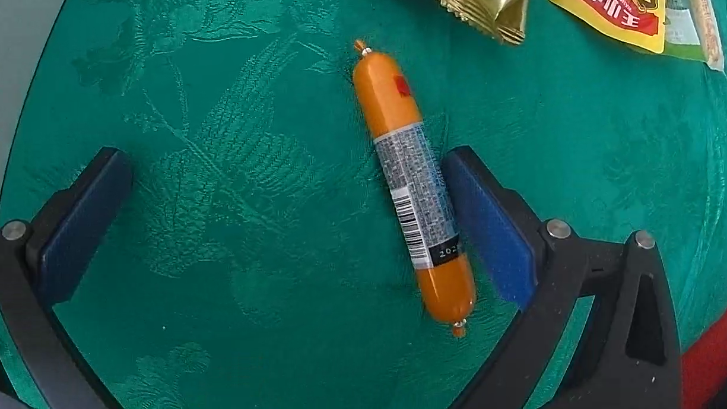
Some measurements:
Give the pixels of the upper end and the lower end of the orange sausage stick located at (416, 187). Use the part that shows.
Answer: (361, 38) and (458, 337)
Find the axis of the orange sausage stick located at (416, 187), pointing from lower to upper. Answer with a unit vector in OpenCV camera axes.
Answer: (-0.31, -0.95, -0.07)
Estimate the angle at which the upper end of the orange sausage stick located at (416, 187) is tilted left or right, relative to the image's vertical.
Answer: Left by 18°
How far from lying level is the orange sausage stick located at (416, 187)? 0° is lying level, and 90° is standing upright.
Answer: 1°
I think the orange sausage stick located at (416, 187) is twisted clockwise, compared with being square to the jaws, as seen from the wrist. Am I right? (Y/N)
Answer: N
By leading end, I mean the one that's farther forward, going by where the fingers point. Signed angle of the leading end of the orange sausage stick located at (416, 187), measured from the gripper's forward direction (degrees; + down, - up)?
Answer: -50
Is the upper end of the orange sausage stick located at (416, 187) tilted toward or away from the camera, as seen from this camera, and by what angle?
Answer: Toward the camera by 5°
